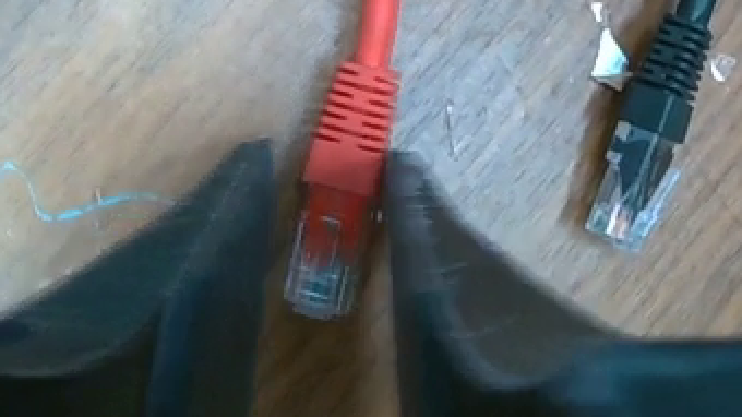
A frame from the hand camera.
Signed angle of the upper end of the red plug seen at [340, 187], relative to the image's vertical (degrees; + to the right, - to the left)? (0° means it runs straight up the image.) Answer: 11
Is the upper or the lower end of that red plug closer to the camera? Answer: upper
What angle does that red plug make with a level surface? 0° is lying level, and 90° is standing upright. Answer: 7 degrees
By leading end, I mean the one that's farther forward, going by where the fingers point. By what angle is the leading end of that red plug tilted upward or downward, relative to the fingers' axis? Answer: up by 43 degrees
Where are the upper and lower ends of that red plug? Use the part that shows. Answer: [365, 63] and [314, 317]
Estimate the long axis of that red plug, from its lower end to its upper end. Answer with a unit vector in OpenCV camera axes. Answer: [0.20, -0.96, -0.22]
